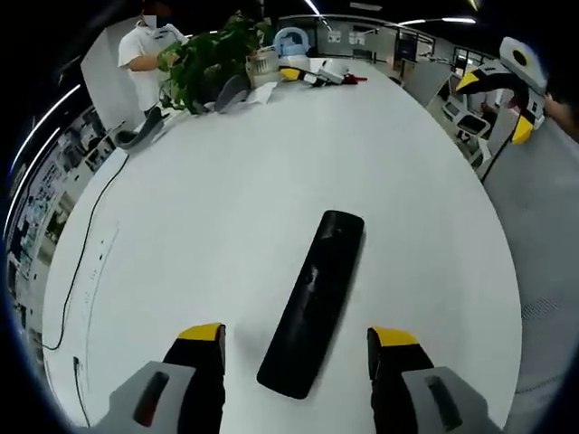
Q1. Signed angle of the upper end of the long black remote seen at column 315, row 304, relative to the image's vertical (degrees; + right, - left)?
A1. 20

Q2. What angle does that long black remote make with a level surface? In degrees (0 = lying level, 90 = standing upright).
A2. 0°

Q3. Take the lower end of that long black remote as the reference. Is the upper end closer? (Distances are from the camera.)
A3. no

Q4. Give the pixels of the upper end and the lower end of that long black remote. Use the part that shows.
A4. column 345, row 212 and column 278, row 393

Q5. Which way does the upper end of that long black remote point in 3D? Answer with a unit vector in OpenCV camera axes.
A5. x=0.38, y=-0.77, z=0.51

